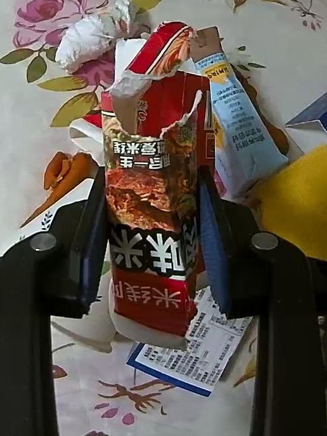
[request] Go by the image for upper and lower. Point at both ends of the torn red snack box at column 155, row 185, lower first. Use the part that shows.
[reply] column 147, row 346 and column 162, row 22
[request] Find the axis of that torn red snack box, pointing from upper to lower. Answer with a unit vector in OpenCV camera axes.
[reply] [-0.05, 0.97, 0.23]
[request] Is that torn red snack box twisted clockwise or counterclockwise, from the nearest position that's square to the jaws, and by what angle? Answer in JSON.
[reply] {"direction": "CW", "degrees": 3}
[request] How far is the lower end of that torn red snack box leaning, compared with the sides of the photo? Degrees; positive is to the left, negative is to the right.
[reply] 3
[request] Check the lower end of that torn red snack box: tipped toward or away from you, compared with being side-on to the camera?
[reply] Away
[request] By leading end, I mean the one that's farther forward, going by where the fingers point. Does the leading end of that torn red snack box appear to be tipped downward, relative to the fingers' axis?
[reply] Nope
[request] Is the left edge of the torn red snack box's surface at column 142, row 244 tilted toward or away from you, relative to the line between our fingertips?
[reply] Away
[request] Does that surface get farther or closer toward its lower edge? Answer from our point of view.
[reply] Farther
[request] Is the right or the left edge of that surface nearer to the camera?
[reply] The right edge
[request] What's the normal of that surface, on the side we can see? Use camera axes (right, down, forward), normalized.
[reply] [-0.18, 0.33, -0.93]
